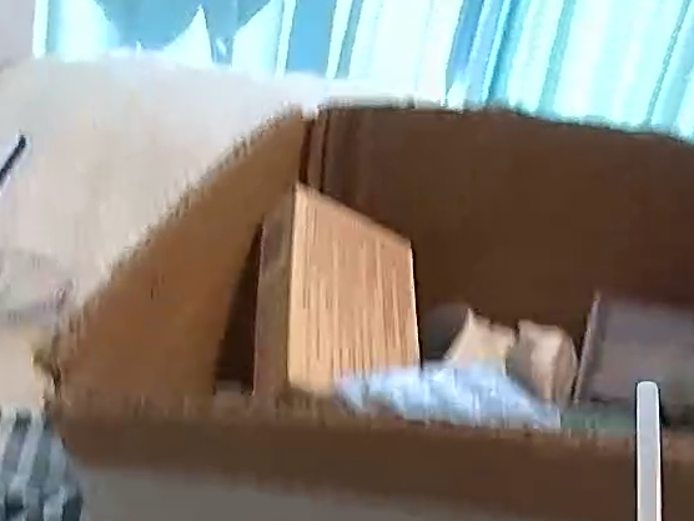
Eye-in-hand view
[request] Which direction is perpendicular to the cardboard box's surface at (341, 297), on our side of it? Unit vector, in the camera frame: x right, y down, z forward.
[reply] (0.62, -0.54, -0.57)
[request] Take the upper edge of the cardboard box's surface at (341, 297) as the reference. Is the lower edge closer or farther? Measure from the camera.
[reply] Closer.
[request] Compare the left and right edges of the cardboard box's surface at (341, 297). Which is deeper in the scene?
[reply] Right.
